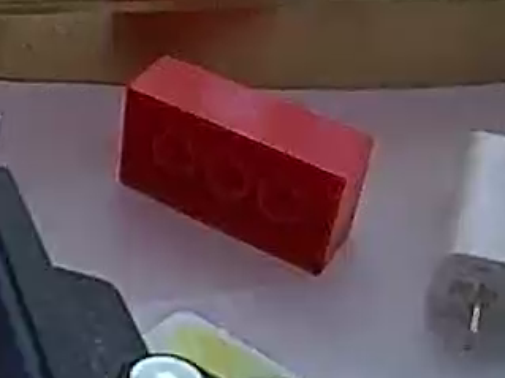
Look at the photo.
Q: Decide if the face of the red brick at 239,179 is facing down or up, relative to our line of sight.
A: Down.
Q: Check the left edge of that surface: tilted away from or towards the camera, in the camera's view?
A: Away from the camera.
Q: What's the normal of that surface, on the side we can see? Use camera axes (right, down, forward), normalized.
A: (-0.46, 0.50, -0.73)
